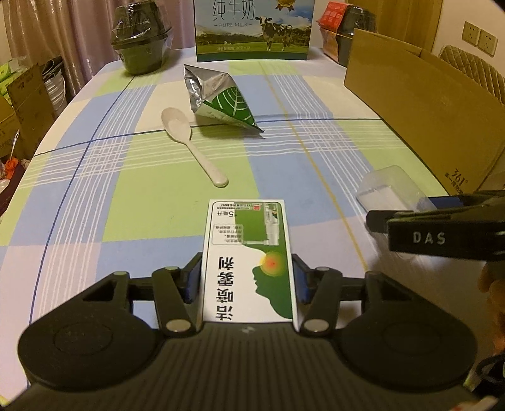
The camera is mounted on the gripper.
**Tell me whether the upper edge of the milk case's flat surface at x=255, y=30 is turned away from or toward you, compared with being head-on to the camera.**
Toward me

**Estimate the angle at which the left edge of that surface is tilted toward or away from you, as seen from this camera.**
Toward me by 12°

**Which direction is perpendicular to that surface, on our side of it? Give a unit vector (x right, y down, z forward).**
x=0.19, y=0.78, z=-0.60

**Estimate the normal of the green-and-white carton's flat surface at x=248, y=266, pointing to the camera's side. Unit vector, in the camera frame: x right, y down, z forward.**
x=0.02, y=-0.66, z=-0.75

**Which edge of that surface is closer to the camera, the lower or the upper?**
The lower edge

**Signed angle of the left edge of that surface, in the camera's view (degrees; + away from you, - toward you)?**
-1

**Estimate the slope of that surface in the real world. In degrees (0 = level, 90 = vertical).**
3°

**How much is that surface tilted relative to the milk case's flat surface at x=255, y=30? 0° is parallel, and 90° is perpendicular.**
87°

